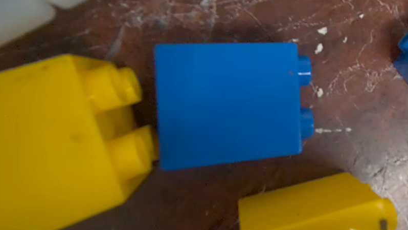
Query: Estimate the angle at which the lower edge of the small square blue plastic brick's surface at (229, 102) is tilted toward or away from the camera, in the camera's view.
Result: away by 2 deg
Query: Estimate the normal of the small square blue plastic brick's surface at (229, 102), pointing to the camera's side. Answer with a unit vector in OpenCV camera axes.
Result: [-0.07, 0.07, -1.00]
